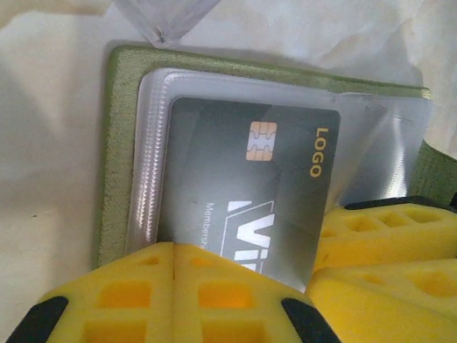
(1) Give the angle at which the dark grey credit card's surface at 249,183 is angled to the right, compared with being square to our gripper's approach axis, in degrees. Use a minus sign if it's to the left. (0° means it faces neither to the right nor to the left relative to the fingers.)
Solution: 25
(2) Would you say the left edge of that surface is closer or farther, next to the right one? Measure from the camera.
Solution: Closer.
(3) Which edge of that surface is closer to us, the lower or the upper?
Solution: Upper.
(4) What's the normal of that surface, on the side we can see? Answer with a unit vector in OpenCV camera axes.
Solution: (0.54, 0.27, -0.80)
